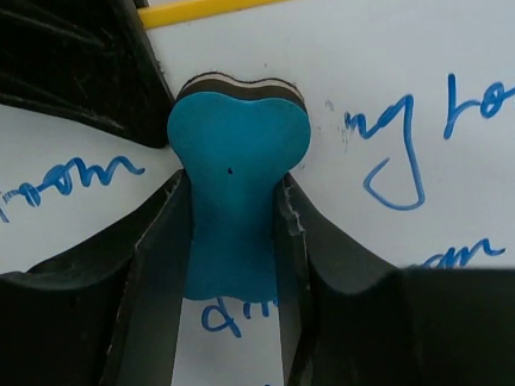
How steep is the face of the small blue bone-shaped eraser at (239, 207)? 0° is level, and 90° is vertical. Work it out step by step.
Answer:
Normal (right, down, forward): (0.03, 0.57, -0.82)
Up: (-0.09, -0.29, -0.95)
Result: 52°
